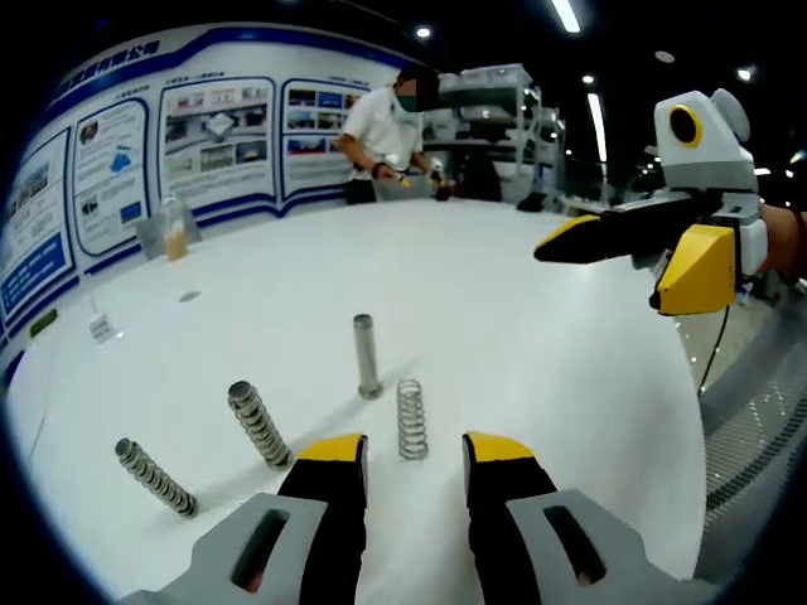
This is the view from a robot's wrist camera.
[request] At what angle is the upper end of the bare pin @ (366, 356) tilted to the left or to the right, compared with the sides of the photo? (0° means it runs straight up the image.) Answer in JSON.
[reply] {"direction": "left", "degrees": 6}
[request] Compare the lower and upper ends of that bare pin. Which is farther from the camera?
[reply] The lower end.
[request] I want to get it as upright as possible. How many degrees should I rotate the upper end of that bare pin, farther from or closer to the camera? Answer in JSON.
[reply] {"turn": "none", "degrees": 0}
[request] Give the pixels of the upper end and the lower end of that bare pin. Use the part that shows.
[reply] (361, 314) and (371, 399)
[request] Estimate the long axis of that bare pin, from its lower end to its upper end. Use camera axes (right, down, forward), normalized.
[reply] (0.00, -0.89, -0.46)
